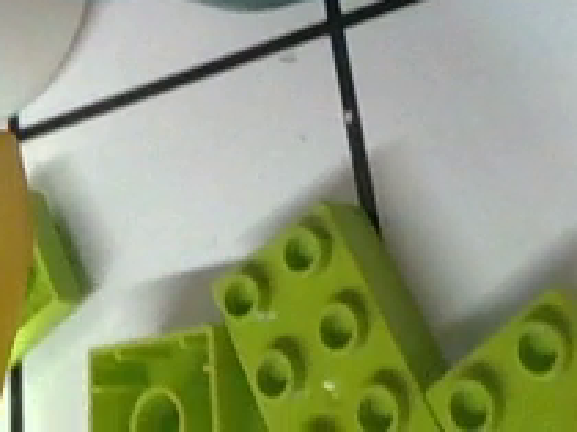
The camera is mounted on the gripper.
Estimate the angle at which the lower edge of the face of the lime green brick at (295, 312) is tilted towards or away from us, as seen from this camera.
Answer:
Towards by 4°.
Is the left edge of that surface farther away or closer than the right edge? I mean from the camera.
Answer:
Farther away.
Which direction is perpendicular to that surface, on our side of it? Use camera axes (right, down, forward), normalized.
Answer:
[-0.48, -0.12, -0.87]
